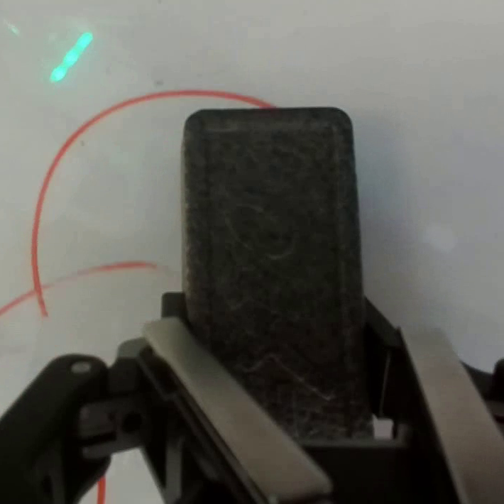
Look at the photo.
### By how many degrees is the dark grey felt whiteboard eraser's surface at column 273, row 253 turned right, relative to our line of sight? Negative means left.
10

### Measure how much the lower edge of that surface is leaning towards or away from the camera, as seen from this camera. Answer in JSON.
{"direction": "towards", "degrees": 4}

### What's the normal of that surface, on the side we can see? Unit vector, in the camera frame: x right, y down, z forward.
x=0.13, y=-0.07, z=-0.99

